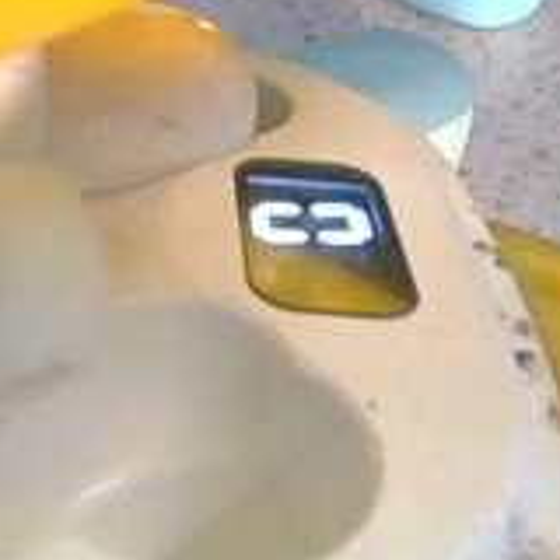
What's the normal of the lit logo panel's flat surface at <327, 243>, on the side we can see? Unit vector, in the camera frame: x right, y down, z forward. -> [0.25, -0.75, -0.61]
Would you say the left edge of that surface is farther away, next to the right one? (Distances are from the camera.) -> no
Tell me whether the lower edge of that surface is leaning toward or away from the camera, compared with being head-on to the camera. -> toward the camera
